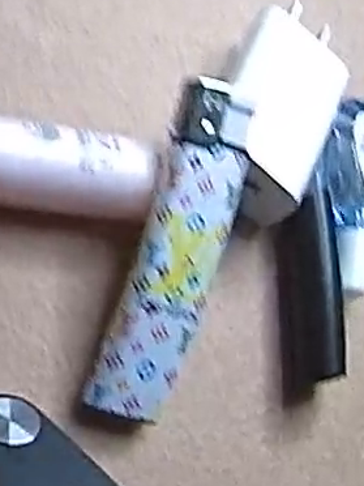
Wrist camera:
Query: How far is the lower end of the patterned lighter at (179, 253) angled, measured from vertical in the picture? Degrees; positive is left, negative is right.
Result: 18
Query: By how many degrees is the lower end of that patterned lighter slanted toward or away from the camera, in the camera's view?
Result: Toward the camera by 3°
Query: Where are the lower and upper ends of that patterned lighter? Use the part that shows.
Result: (116, 417) and (223, 82)
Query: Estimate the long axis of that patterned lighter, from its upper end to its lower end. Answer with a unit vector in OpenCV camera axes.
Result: [-0.28, 0.96, -0.06]
